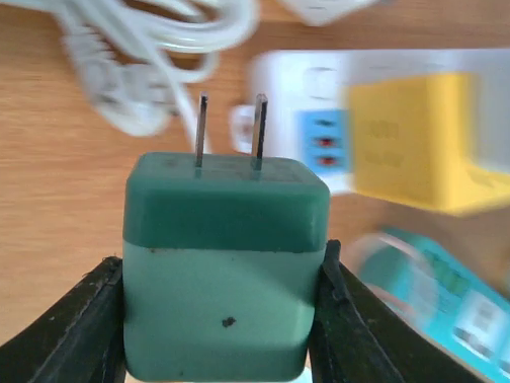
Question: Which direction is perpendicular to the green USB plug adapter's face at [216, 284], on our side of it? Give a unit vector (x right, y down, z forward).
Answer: [0.17, 0.32, -0.93]

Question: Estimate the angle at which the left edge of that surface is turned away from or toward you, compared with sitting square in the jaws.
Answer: 5° toward

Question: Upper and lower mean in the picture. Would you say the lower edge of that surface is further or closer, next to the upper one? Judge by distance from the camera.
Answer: further

